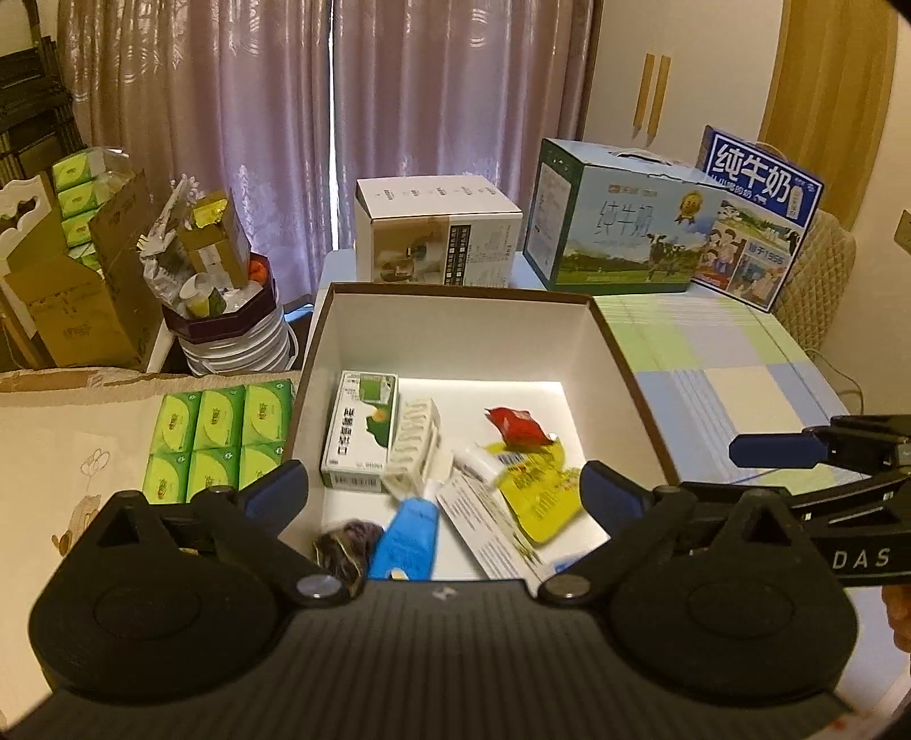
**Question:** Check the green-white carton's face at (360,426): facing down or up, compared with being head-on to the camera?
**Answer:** up

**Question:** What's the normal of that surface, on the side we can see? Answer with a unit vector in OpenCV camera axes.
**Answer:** (0.12, -0.71, -0.69)

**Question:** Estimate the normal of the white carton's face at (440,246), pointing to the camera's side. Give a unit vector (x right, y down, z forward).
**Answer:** (0.32, 0.68, -0.66)

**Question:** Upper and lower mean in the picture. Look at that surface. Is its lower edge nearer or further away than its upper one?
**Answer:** further away

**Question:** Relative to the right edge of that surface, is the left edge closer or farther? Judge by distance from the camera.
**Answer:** closer

